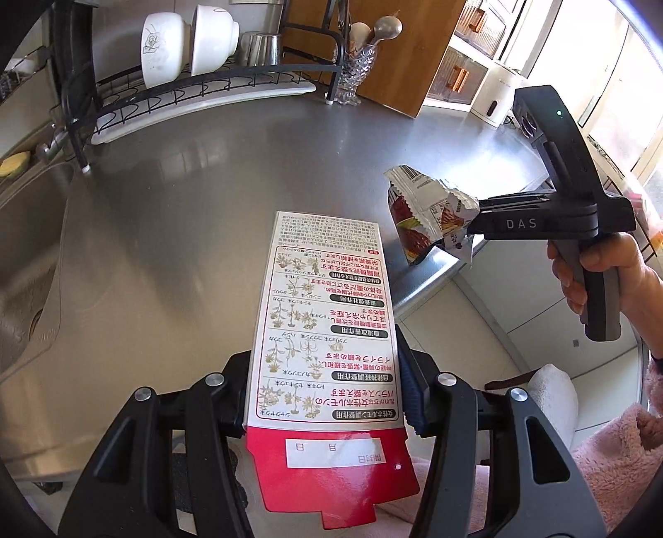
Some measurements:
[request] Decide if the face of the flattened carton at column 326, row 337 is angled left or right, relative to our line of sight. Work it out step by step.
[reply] Normal (right, down, forward): (0.16, -0.64, -0.75)
Result: Right.
